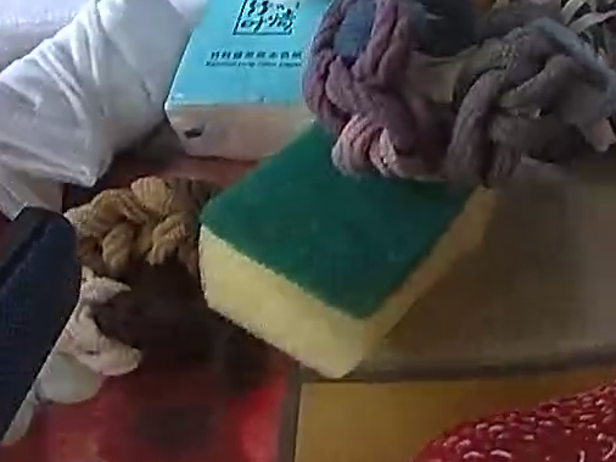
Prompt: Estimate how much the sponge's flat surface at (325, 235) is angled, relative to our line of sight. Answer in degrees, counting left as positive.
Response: 1

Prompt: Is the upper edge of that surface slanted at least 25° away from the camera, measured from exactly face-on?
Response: yes

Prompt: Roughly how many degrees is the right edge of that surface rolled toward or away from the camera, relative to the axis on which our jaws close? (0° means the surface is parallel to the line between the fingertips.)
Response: away by 3°

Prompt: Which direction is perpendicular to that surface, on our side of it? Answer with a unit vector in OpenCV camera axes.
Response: [-0.04, -0.56, -0.83]

